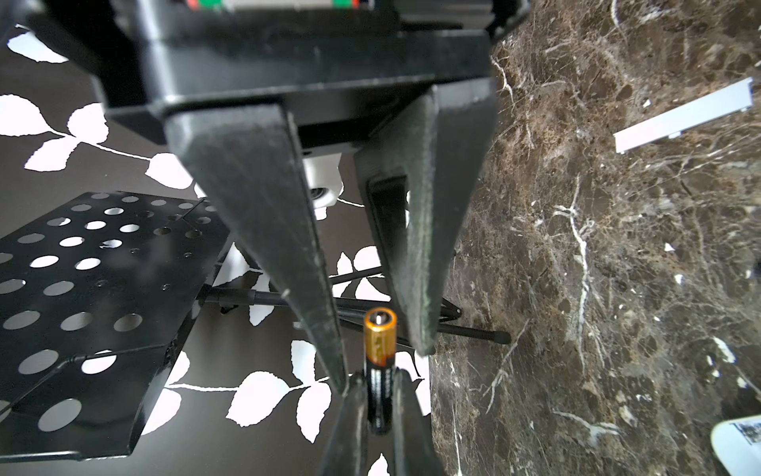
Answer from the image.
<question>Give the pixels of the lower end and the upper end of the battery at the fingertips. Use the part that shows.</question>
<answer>x=378, y=433 and x=381, y=307</answer>
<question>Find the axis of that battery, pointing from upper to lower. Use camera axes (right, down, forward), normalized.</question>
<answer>(-0.02, 0.94, 0.33)</answer>
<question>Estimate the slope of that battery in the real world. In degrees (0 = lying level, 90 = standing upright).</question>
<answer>13°.</answer>
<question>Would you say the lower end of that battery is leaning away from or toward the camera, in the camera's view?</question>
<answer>Away.</answer>
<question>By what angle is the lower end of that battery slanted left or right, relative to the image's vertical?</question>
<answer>1° left.</answer>
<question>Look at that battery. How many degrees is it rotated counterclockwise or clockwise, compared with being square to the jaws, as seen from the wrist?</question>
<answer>1° clockwise.</answer>
